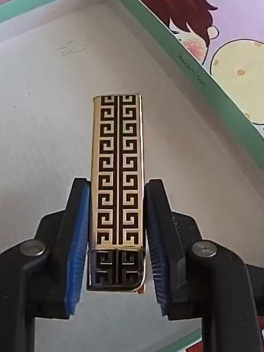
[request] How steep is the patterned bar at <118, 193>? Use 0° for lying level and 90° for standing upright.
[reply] 6 deg
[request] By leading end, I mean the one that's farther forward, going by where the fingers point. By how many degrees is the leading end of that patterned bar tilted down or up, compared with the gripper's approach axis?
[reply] 45 deg up
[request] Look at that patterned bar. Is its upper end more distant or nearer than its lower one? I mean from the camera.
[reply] more distant
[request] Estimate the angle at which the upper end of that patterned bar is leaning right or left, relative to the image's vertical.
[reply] 0 deg
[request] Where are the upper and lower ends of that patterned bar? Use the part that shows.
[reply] <119, 94> and <117, 292>
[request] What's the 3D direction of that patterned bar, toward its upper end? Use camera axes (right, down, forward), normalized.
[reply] x=-0.01, y=-0.95, z=0.30
